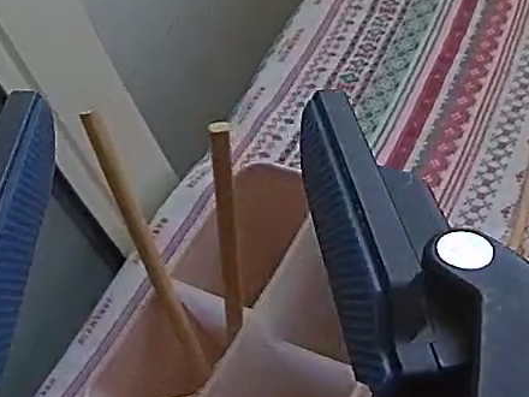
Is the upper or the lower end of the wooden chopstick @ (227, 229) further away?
Lower.
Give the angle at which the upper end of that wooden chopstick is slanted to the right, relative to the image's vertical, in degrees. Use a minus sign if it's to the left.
-6
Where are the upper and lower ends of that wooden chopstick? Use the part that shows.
(216, 122) and (238, 336)
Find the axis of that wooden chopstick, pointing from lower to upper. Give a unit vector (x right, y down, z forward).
x=-0.07, y=-0.84, z=-0.54
